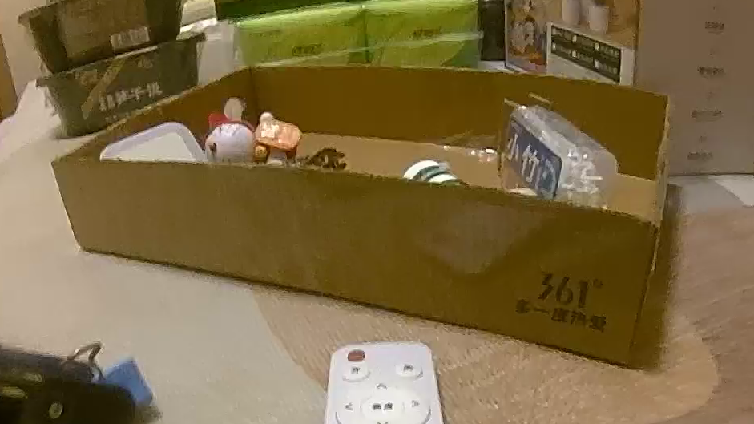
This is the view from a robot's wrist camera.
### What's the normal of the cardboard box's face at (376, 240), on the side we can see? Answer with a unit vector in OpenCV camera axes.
[-0.44, 0.43, -0.79]

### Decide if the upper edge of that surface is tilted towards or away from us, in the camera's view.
Towards.

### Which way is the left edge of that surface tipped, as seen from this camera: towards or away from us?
Away.

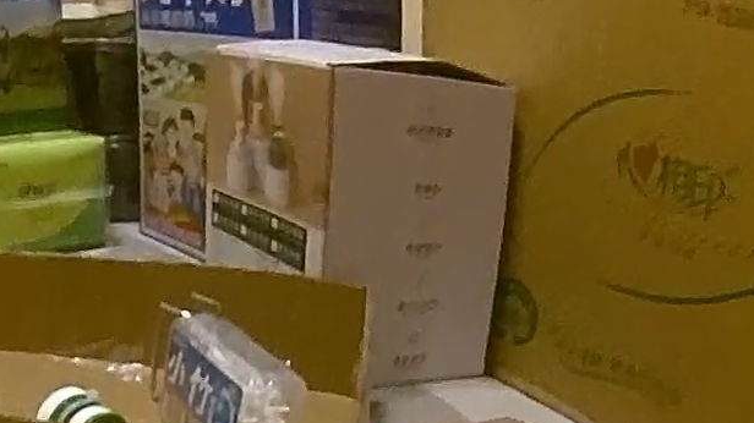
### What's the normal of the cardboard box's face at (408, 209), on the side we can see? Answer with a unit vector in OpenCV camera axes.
[0.60, 0.20, -0.78]

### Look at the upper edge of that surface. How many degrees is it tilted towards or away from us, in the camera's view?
15° towards.

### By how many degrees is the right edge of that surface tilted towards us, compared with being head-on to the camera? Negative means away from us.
-39

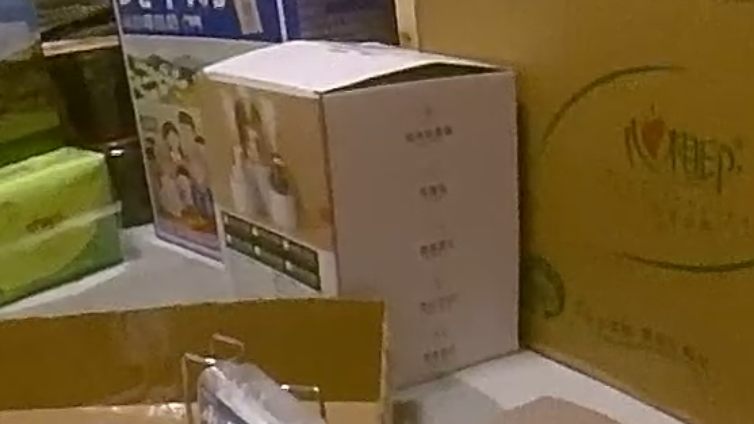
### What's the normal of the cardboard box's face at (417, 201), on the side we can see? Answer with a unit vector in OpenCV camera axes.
[0.59, 0.21, -0.78]

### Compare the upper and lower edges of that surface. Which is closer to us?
Upper.

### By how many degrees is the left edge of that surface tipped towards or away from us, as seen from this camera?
39° towards.

